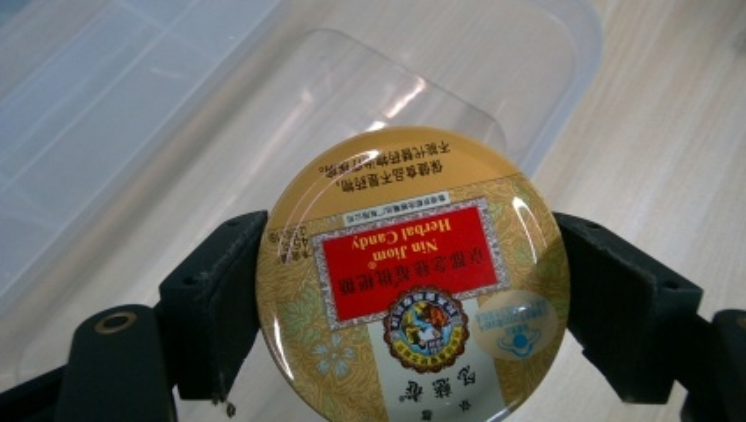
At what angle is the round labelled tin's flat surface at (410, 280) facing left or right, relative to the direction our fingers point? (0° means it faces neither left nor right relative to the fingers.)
right by 2°

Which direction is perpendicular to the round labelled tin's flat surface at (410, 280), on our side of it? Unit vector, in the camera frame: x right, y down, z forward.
(0.03, -0.14, -0.99)

